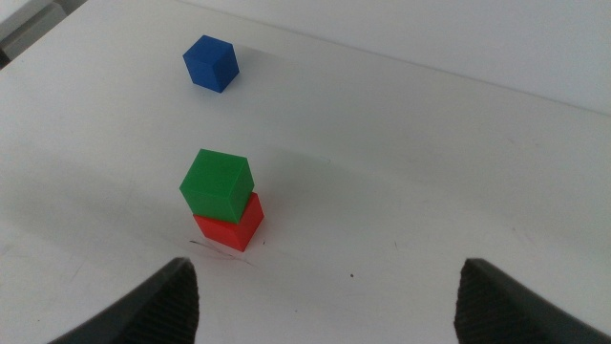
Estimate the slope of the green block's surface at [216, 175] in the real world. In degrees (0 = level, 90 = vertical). 3 deg
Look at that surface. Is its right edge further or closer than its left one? Closer
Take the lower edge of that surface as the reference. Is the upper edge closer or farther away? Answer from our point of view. Farther away
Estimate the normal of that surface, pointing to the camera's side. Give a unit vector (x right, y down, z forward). (-0.08, -0.56, -0.82)
